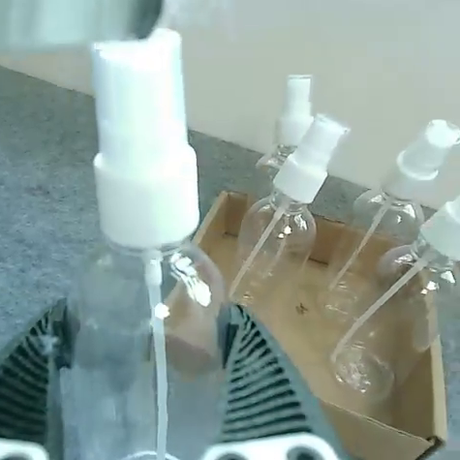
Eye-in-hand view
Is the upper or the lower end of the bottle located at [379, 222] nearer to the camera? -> the upper end
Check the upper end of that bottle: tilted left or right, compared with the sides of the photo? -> right
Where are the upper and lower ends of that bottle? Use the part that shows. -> [448, 122] and [318, 311]
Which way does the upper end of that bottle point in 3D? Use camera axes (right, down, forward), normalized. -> x=0.18, y=-0.64, z=-0.75
